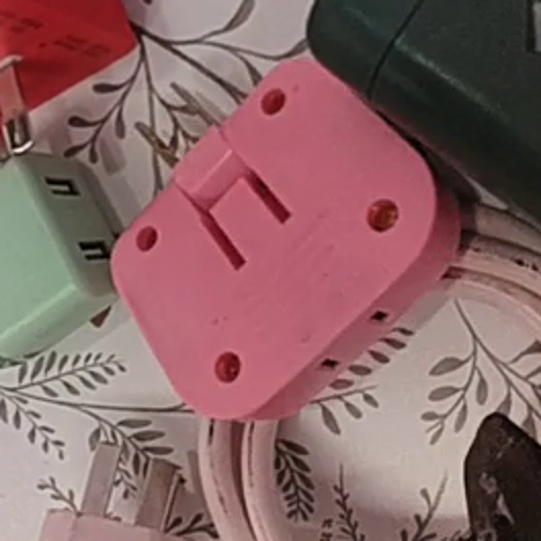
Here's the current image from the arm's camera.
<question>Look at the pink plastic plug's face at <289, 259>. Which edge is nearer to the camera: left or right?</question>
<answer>the right edge</answer>
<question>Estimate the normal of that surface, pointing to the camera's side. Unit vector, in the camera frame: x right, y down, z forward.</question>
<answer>[-0.47, -0.04, -0.88]</answer>
